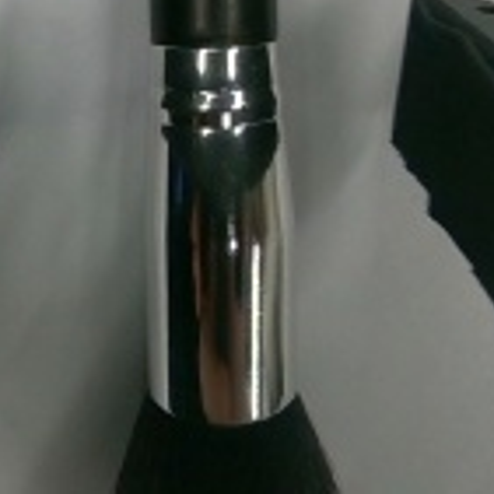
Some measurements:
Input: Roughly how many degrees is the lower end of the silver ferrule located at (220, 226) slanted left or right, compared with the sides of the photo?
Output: 0°
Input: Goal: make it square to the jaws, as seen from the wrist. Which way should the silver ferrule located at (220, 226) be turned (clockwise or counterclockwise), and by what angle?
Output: turn it 1° clockwise
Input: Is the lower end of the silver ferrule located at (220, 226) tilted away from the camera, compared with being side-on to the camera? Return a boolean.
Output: true
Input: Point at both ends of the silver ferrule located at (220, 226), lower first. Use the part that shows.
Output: (220, 422) and (220, 46)
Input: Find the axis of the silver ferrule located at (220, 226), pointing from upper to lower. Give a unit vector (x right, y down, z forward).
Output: (-0.02, 0.95, 0.31)
